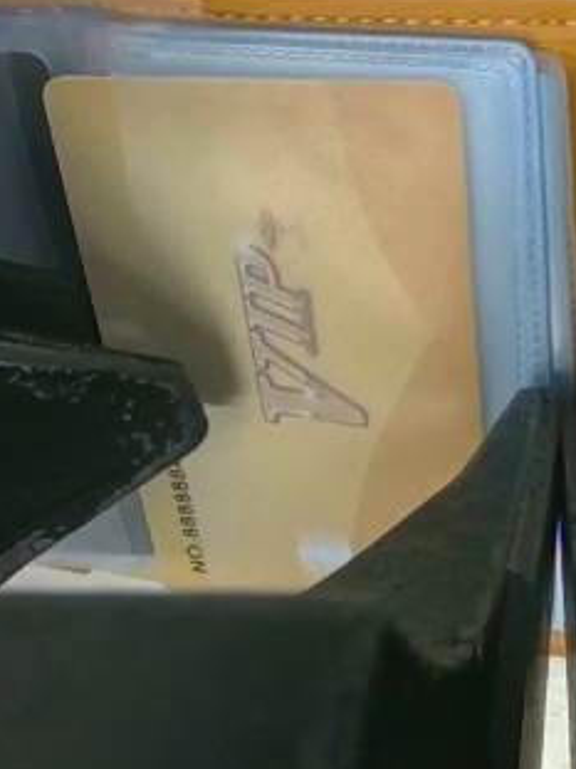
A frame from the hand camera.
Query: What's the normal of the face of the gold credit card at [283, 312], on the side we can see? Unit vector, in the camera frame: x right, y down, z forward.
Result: (-0.38, 0.50, -0.78)
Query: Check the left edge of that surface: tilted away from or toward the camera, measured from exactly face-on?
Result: Away.
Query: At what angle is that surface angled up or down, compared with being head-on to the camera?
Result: 29° down.
